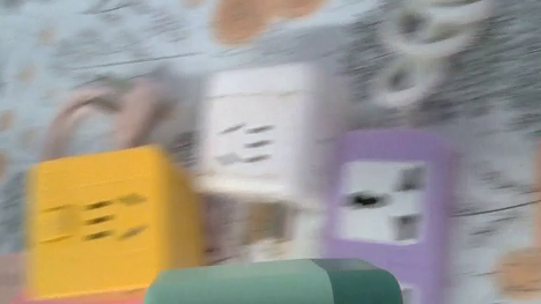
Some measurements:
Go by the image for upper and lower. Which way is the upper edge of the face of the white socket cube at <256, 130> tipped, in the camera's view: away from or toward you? Away from me
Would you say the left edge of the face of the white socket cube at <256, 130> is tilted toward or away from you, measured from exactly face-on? Away from me
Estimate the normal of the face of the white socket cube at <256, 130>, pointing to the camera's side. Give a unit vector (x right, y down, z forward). (-0.47, -0.23, -0.85)
